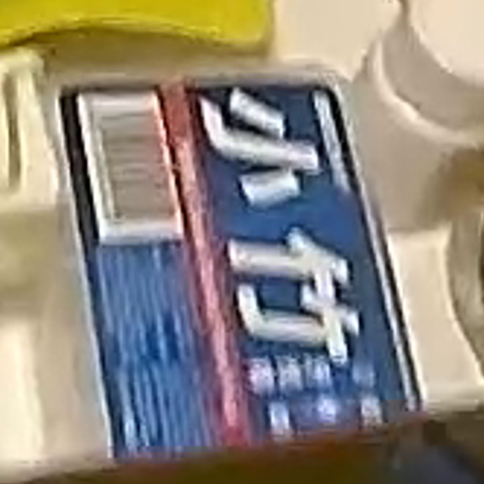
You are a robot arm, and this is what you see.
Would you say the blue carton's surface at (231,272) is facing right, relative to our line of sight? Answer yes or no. Yes.
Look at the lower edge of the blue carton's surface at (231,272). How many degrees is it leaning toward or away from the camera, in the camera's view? 30 degrees toward the camera.
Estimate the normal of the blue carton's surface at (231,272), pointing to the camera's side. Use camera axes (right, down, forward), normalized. x=0.26, y=-0.49, z=-0.83
